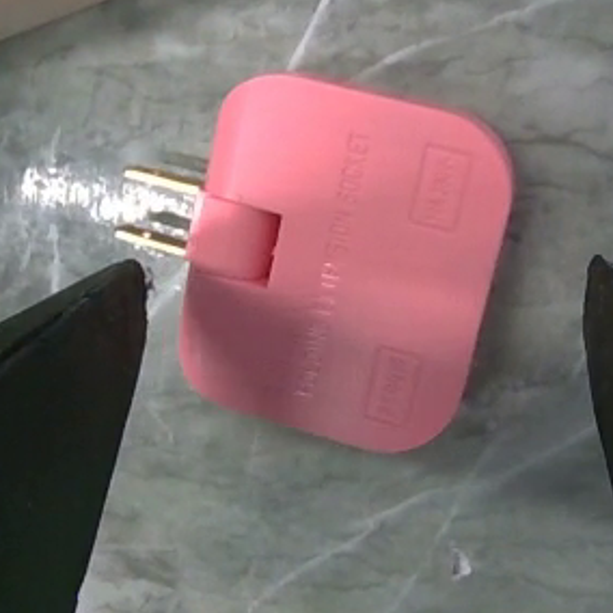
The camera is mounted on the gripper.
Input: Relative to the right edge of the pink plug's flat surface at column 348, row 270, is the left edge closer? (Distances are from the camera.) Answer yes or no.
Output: no
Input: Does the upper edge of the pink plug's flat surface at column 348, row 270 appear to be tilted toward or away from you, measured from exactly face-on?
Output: toward
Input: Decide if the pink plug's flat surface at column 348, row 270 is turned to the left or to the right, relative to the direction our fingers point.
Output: left
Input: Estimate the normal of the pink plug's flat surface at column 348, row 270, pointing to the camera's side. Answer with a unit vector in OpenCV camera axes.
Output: (-0.29, 0.26, -0.92)
